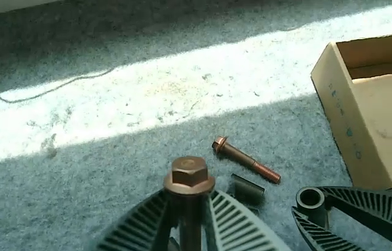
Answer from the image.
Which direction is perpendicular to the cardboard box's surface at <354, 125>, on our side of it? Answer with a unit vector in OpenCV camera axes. (-0.99, 0.14, -0.08)
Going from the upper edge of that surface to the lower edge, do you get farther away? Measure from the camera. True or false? True
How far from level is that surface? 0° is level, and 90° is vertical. 89 degrees
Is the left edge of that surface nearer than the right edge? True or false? False
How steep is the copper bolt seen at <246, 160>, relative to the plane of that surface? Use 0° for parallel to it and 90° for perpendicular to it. 49 degrees
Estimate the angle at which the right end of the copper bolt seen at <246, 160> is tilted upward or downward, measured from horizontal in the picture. 31 degrees down
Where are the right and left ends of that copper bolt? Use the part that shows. <280, 180> and <214, 141>
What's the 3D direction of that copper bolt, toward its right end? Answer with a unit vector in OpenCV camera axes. (0.85, 0.50, -0.18)
